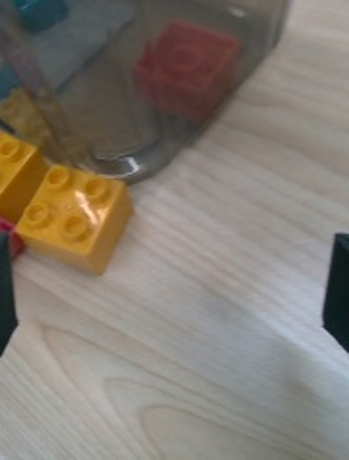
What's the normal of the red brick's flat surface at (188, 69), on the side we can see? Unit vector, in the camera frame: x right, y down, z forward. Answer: x=0.76, y=0.58, z=-0.30
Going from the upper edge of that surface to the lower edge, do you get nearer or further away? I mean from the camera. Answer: Further away.
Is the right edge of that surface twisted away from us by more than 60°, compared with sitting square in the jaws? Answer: No.
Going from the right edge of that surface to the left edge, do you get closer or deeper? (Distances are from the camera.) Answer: Closer.
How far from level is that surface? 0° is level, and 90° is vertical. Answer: 85°.
